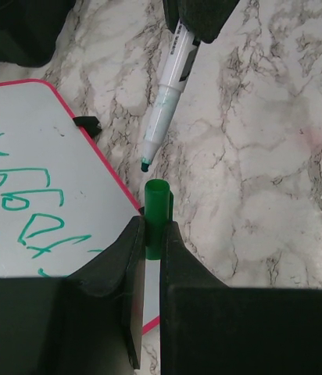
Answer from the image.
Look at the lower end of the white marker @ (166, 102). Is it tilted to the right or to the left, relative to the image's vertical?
Left
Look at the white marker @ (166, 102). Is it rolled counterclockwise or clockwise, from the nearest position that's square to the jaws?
CW
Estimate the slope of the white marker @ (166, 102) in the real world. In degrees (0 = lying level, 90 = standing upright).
32°
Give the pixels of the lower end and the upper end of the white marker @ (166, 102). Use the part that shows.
(143, 171) and (192, 26)
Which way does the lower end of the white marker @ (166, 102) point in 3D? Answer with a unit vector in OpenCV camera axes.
(-0.33, 0.90, 0.29)
